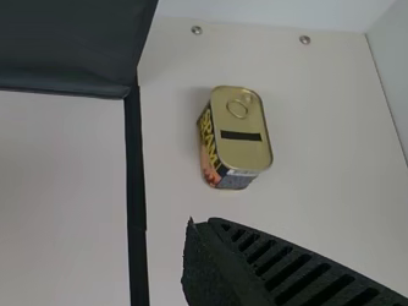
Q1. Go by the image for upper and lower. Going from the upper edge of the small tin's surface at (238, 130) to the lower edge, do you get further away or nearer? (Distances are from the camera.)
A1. nearer

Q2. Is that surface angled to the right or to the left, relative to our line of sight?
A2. right

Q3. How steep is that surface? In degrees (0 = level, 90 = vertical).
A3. 2 deg

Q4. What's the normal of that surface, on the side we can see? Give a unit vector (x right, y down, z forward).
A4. (0.30, -0.52, -0.80)

